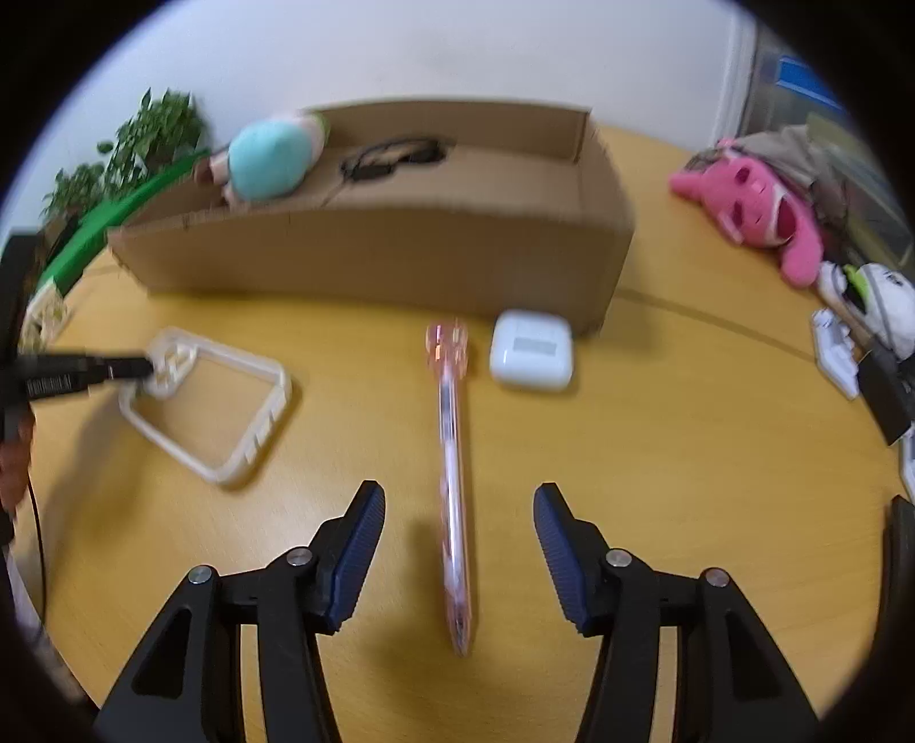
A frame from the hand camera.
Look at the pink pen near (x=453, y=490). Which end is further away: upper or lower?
Upper
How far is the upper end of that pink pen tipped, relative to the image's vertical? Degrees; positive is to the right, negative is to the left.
-2
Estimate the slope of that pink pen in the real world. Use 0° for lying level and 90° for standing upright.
2 deg
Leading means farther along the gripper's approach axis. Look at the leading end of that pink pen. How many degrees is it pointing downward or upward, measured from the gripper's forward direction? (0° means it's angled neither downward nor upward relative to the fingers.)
Up by 43 deg
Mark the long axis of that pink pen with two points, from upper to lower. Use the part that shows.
(x=446, y=322) and (x=460, y=656)
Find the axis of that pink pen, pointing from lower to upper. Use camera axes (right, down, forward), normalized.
[-0.04, -0.81, 0.59]
